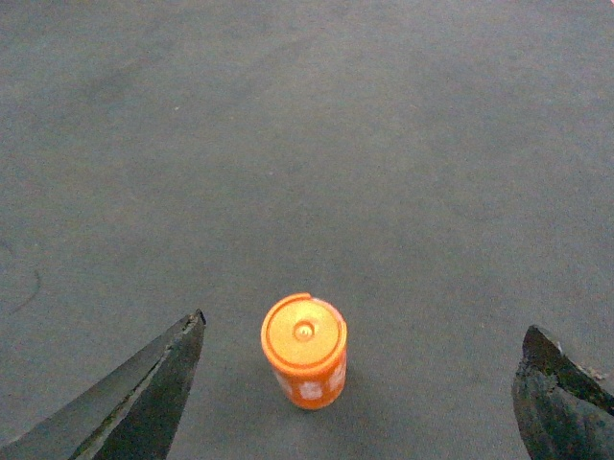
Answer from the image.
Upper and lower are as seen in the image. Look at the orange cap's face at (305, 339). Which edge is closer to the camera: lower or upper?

lower

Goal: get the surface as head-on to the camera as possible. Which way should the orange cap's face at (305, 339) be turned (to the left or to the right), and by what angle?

turn it 4 degrees right

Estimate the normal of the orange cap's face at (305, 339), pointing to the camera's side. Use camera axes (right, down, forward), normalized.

(-0.05, -0.58, -0.81)

